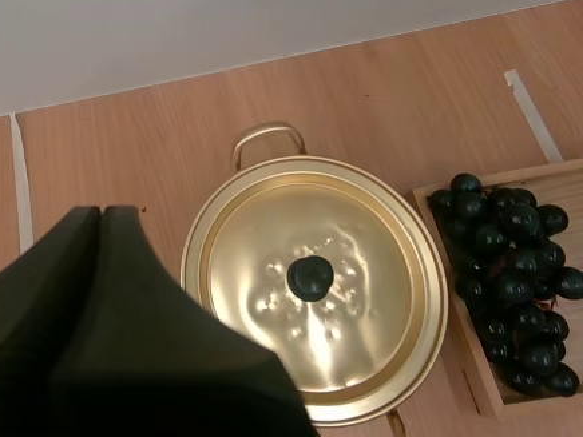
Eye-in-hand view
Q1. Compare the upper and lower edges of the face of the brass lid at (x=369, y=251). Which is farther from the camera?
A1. upper

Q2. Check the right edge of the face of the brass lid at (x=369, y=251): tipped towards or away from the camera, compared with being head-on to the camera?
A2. away

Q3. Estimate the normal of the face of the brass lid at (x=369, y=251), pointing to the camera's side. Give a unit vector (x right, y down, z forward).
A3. [0.08, -0.23, -0.97]

